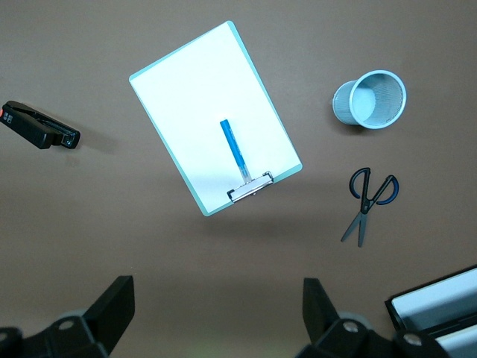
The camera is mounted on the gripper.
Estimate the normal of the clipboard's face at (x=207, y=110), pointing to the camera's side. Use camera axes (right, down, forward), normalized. (-0.03, 0.17, -0.99)
